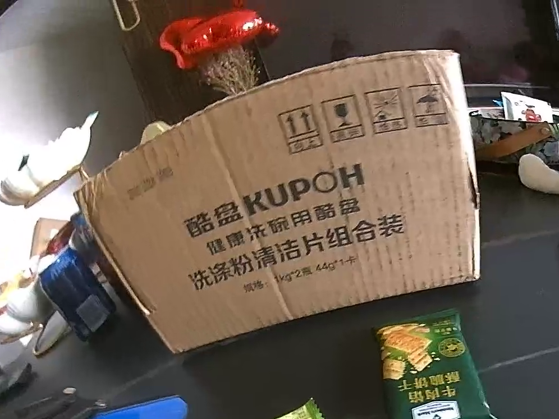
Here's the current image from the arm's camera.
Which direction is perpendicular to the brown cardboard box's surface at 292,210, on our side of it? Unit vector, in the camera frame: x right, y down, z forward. x=-0.11, y=0.35, z=-0.93
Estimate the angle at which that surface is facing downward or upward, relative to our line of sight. 21 deg downward
